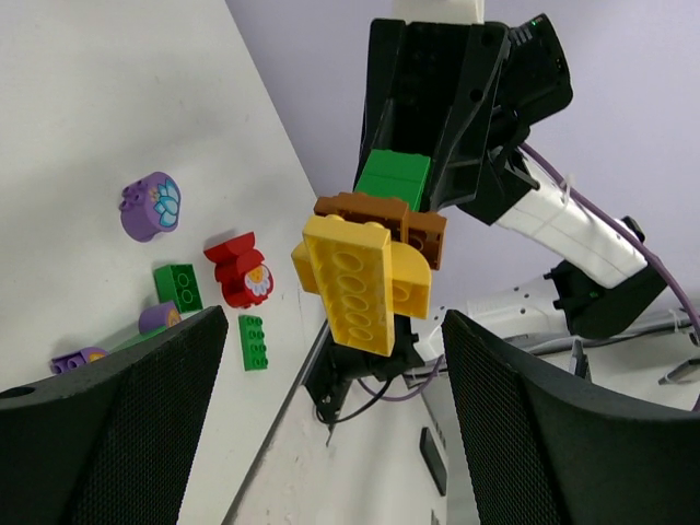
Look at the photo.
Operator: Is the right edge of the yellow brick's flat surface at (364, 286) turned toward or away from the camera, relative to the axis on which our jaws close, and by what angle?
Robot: 17 deg toward the camera
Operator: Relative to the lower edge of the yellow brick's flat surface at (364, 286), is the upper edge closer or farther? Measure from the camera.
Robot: Closer
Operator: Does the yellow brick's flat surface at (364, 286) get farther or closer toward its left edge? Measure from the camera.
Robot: Farther
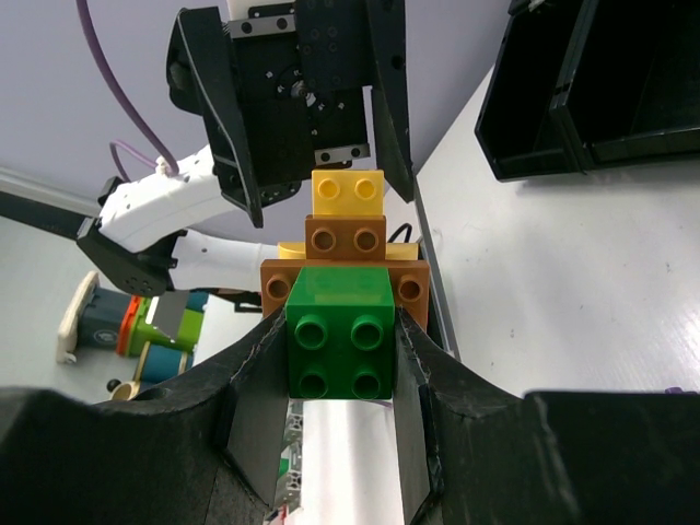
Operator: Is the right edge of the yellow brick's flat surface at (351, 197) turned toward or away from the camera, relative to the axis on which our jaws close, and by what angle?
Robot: 4 deg toward the camera
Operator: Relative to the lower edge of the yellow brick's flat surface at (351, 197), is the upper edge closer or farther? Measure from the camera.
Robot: Farther
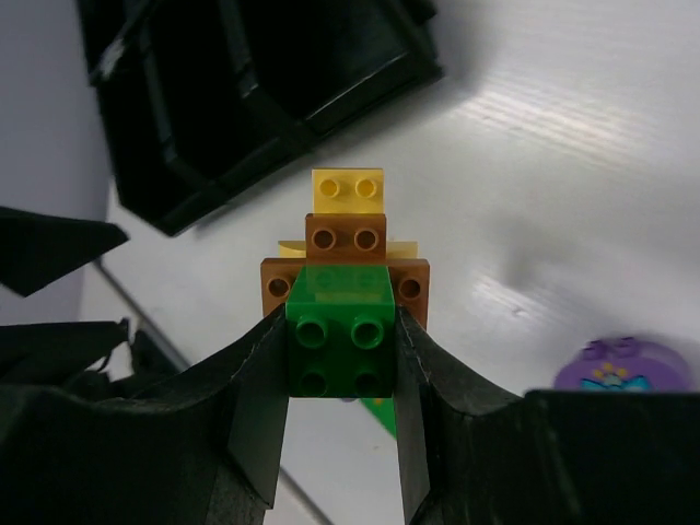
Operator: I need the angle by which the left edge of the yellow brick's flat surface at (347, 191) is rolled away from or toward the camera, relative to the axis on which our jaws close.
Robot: 5 deg away from the camera
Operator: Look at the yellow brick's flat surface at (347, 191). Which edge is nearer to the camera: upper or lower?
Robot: The lower edge
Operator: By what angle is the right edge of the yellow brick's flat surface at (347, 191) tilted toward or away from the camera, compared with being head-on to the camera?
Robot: 7 deg toward the camera
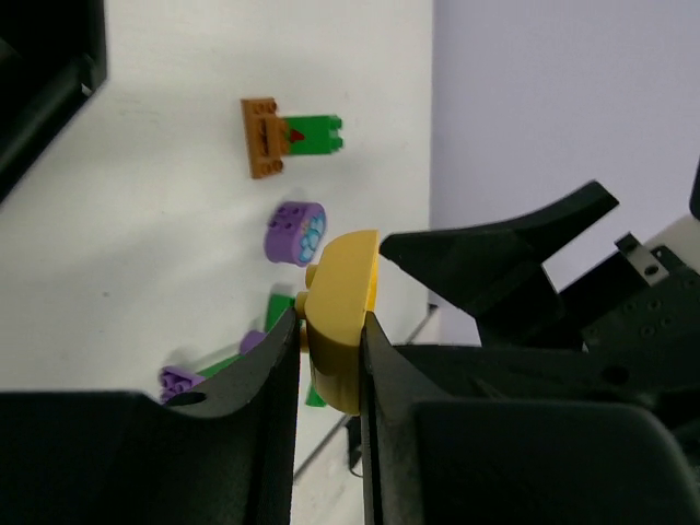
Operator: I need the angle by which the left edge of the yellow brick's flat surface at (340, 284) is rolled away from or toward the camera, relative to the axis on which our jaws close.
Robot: 3 deg away from the camera
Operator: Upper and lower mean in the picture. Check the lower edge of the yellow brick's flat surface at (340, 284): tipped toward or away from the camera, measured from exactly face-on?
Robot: Toward the camera
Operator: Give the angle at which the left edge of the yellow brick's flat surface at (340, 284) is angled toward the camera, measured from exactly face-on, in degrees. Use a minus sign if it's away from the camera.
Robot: -6
